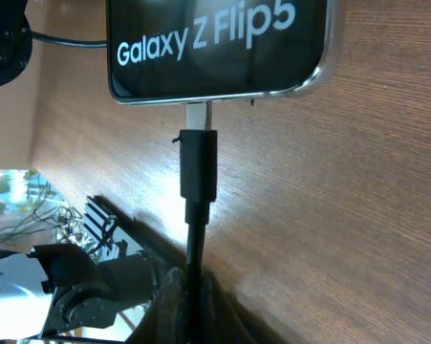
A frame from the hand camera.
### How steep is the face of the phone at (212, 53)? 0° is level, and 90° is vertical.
6°

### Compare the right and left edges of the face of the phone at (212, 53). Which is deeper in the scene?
the left edge

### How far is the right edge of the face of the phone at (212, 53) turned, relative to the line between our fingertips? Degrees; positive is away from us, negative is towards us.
-41

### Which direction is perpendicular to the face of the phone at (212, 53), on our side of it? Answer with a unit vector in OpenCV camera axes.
(-0.62, 0.10, -0.78)

